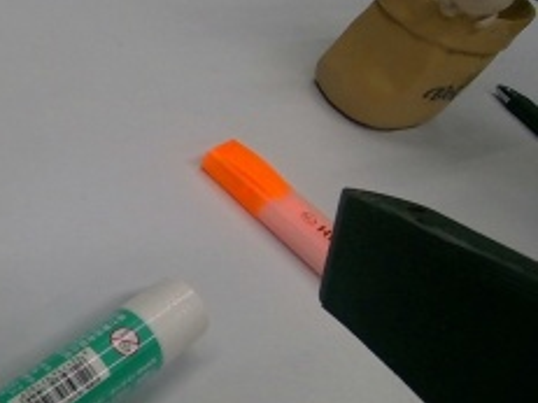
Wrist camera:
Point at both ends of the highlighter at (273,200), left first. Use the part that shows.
(214,146) and (336,260)
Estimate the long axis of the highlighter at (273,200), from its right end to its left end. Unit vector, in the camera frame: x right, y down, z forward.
[-0.68, -0.70, 0.22]
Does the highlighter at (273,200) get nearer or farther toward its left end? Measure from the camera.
Farther.
